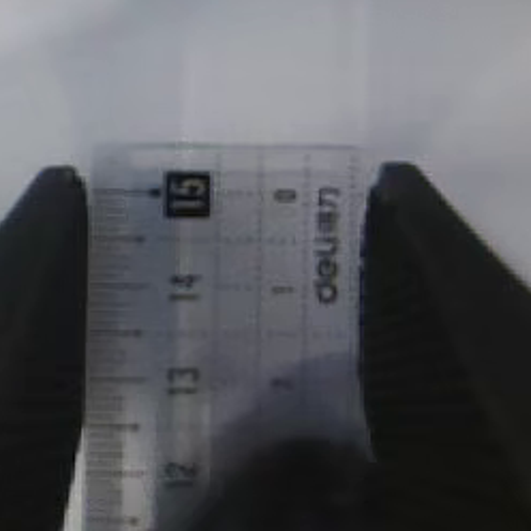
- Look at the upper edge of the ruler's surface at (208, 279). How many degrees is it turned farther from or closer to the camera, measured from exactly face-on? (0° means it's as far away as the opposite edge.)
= 10 degrees closer to the camera
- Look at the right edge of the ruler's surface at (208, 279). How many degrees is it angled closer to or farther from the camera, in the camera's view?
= 4 degrees farther from the camera
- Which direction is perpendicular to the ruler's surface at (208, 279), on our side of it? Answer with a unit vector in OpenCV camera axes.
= [0.12, 0.17, -0.98]
